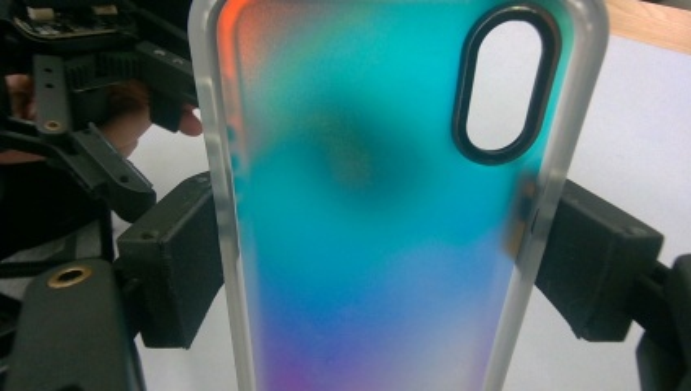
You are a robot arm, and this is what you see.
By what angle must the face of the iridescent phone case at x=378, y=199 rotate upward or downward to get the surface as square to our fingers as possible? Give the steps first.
Normal (right, down, forward): x=-0.01, y=0.39, z=-0.92
Fingers: x=-0.01, y=-0.31, z=0.95
Result: turn it up by 5°
